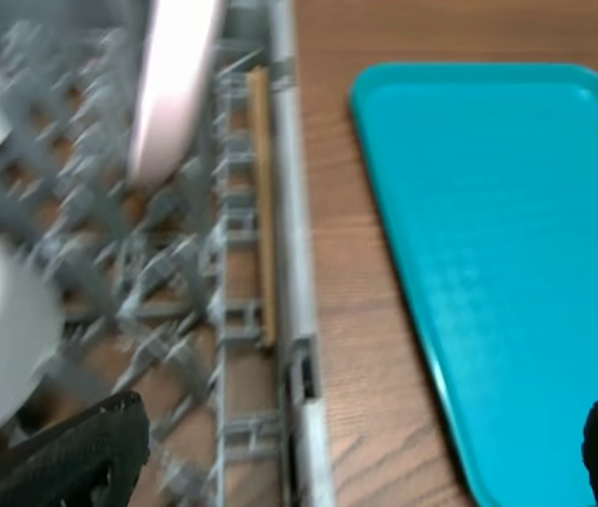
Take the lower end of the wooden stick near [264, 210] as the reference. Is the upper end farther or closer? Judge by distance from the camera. farther
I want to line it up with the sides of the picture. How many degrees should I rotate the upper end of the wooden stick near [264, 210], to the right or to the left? turn it to the right by 3 deg
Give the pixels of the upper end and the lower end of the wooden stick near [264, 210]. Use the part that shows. [257, 66] and [272, 345]
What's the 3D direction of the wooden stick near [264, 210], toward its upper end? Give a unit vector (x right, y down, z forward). (-0.08, -0.85, 0.53)
